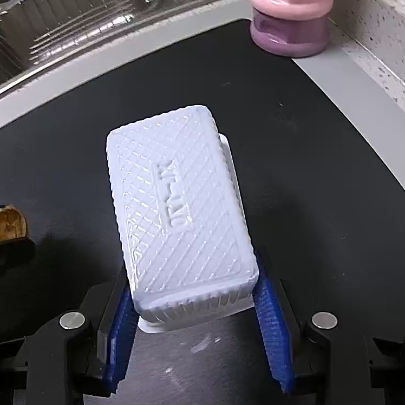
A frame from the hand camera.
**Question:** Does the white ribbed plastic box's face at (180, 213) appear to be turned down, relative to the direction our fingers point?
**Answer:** no

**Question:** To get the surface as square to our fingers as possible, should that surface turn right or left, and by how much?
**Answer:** turn it right by 5°

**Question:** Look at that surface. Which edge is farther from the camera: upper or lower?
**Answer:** the upper edge

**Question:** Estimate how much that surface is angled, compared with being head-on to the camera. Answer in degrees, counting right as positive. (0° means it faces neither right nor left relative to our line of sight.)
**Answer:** -7

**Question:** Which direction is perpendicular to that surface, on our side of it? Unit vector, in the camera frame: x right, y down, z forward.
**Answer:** x=-0.06, y=-0.31, z=-0.95

